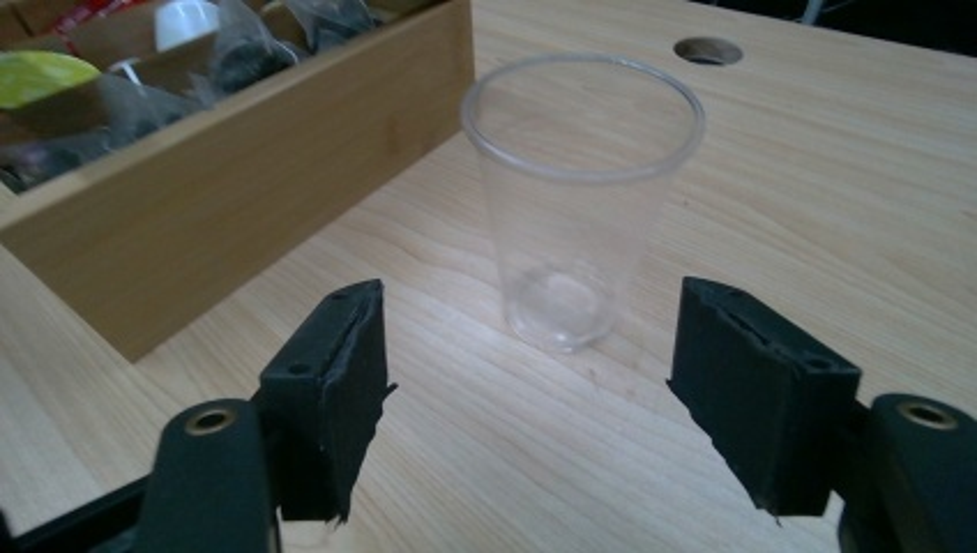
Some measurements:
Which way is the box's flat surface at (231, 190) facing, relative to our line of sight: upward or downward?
Downward
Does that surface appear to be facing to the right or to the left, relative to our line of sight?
To the right
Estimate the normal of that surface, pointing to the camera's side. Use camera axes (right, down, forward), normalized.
[0.79, 0.43, -0.43]
